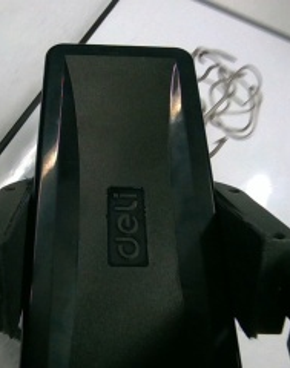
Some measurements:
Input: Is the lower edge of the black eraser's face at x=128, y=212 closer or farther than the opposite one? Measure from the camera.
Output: closer
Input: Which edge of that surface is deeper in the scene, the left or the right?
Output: right
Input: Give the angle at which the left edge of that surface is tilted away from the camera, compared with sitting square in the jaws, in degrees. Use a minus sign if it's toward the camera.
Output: -2
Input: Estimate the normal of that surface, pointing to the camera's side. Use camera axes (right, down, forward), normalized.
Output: x=0.20, y=-0.34, z=-0.92
